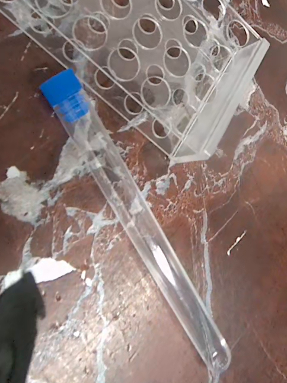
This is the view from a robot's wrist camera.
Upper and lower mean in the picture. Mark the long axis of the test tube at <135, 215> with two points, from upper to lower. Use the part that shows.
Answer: <56, 75> and <223, 370>
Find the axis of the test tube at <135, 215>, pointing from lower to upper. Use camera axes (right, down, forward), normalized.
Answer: [-0.51, -0.82, -0.26]
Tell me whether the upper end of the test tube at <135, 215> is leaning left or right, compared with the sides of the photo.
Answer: left
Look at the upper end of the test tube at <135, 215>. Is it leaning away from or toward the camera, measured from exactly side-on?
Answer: toward the camera
